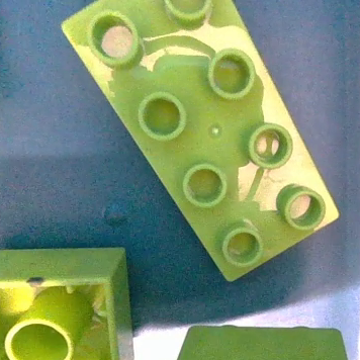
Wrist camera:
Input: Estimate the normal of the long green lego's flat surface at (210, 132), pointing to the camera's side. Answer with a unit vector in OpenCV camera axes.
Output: [-0.05, 0.16, -0.99]
